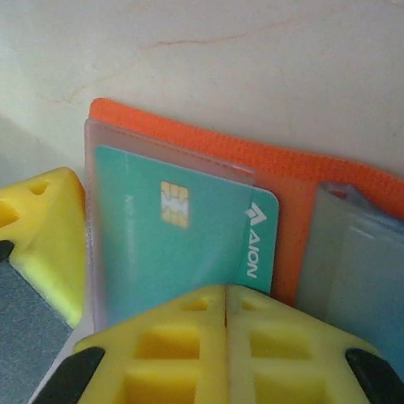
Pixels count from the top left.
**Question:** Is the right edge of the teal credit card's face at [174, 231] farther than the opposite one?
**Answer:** No

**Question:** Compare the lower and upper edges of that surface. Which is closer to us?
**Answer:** Upper

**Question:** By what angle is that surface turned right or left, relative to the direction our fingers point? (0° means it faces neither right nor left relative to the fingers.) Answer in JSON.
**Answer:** {"direction": "left", "degrees": 33}

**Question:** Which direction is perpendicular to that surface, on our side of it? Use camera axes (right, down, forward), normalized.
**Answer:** x=-0.58, y=0.30, z=-0.76

